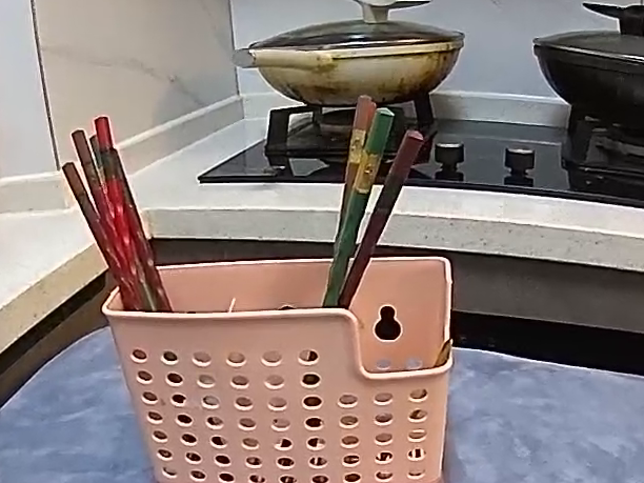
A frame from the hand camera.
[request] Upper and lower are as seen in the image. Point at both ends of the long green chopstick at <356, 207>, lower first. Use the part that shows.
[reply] <327, 308> and <386, 108>
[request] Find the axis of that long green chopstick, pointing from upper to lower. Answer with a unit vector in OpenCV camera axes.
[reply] x=-0.23, y=0.87, z=0.44
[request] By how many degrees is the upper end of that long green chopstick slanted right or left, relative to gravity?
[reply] Right by 17°.
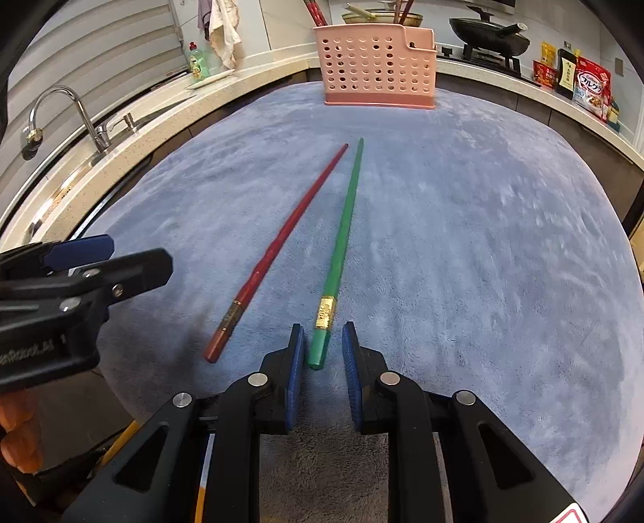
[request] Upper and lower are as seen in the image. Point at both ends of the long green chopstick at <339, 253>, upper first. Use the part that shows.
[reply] <362, 138> and <314, 369>
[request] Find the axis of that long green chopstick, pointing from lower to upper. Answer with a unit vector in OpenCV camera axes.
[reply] x=0.20, y=-0.78, z=0.59
